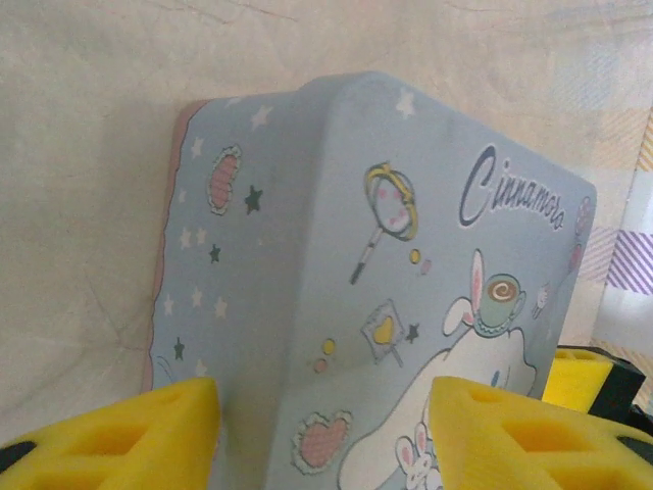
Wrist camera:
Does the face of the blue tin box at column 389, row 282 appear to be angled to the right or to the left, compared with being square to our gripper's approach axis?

right

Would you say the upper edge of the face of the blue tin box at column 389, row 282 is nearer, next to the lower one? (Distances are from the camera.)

yes

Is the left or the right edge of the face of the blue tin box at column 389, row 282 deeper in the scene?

right

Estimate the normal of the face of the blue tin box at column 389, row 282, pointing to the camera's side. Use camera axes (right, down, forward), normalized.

x=0.66, y=0.22, z=-0.72

